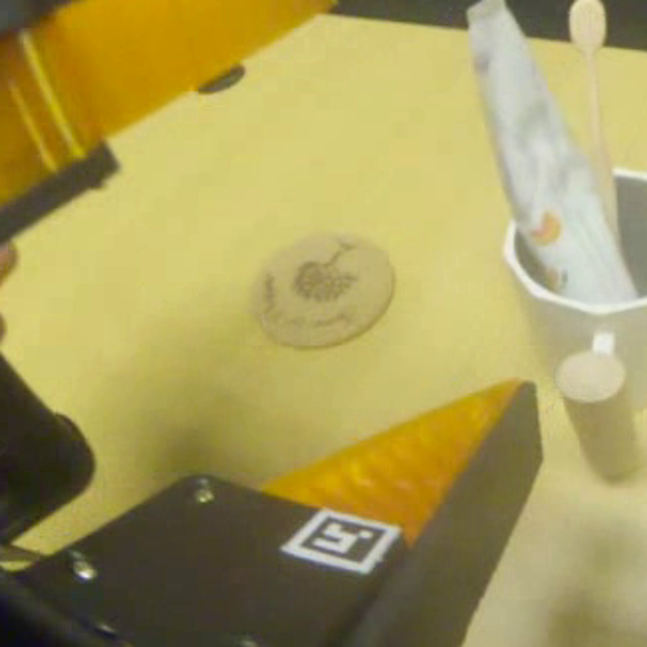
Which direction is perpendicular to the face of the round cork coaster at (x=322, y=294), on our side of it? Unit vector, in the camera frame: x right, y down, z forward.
[-0.34, -0.55, -0.76]
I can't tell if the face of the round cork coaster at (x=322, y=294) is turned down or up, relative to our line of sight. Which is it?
Up
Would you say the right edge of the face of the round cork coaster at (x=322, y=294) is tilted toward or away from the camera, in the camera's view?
Toward
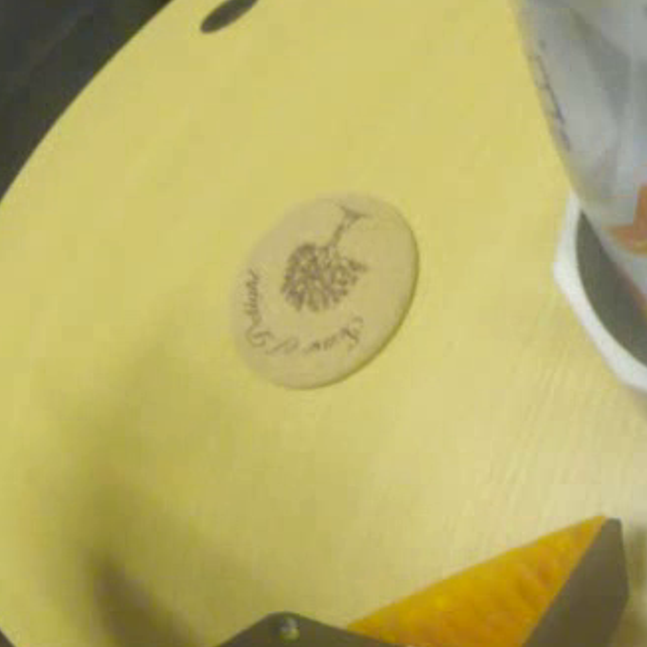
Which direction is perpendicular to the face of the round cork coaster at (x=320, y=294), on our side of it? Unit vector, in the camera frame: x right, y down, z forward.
[-0.53, -0.41, -0.74]
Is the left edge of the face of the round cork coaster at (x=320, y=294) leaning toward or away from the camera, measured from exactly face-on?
Away
